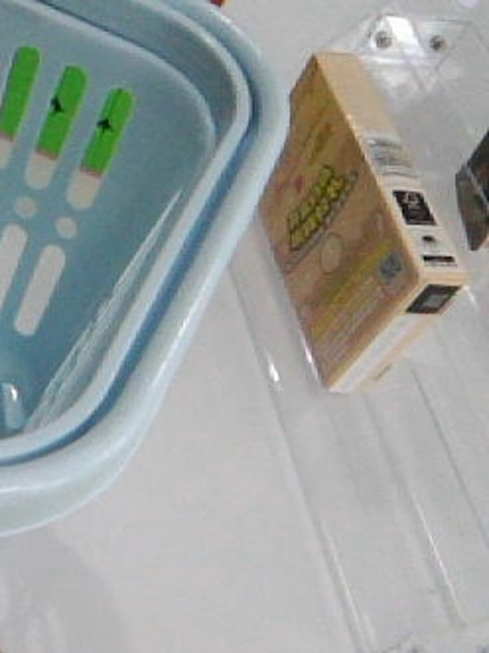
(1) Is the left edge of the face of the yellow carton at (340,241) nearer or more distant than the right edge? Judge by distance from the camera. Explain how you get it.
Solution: Normal (right, down, forward): x=-0.87, y=-0.05, z=-0.48
Result: More distant.
